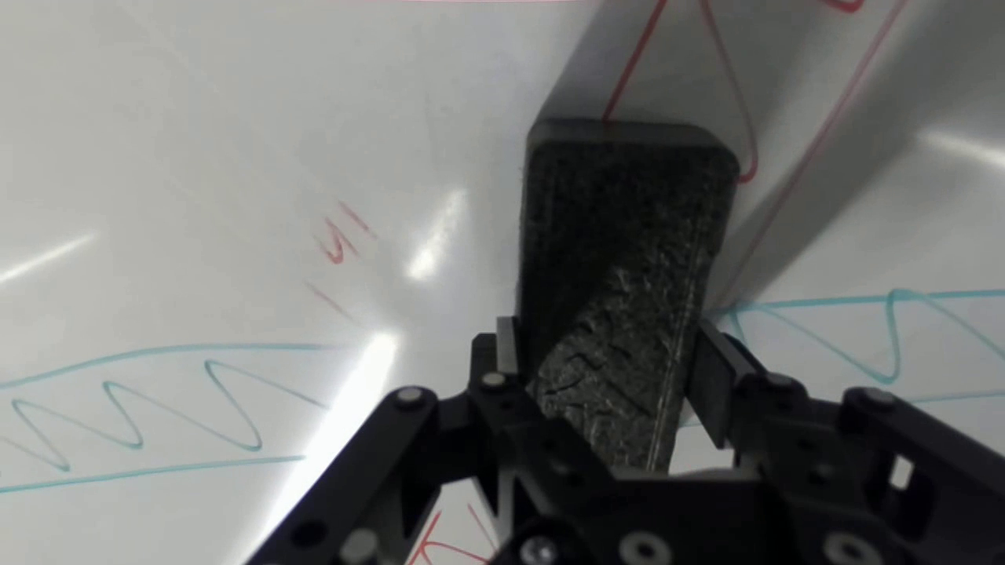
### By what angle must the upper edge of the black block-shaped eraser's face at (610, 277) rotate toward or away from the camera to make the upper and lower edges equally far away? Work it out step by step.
Normal (right, down, forward): (-0.04, 0.38, -0.92)
Result: Turn it away from the camera by 22°

